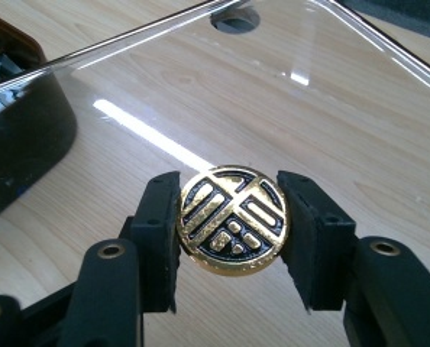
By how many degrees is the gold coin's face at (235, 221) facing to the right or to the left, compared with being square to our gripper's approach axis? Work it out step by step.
Normal (right, down, forward): x=-0.05, y=-0.45, z=-0.89
Fingers: x=-0.05, y=-0.31, z=0.95
Result: 8 degrees left.

